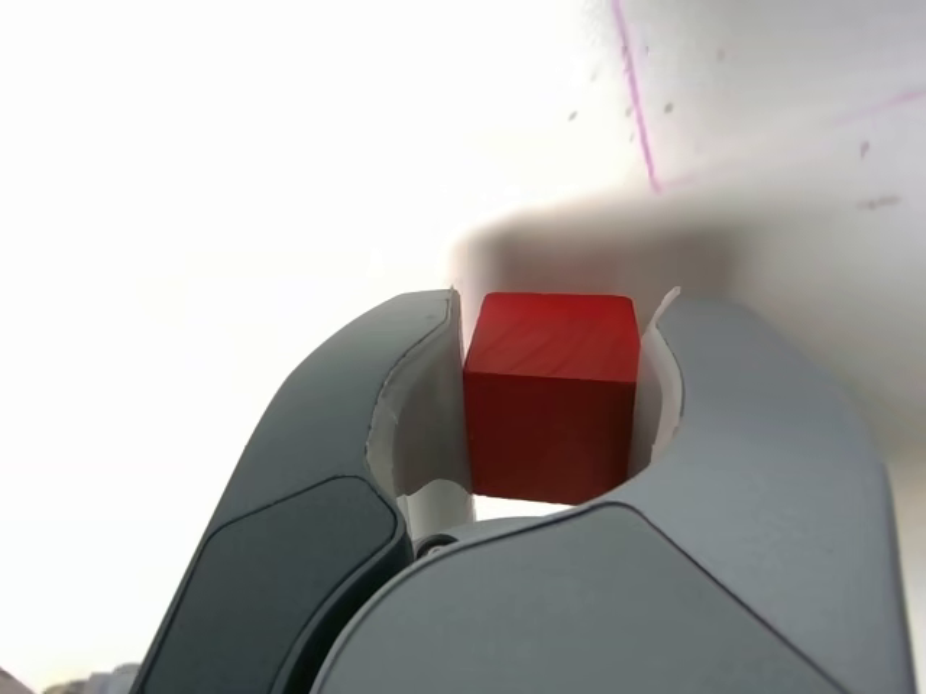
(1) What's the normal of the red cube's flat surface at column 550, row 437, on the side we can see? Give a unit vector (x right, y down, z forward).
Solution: [-0.25, 0.40, -0.88]
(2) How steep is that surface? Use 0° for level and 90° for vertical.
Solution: 9°.
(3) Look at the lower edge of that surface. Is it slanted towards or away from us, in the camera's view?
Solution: Away.
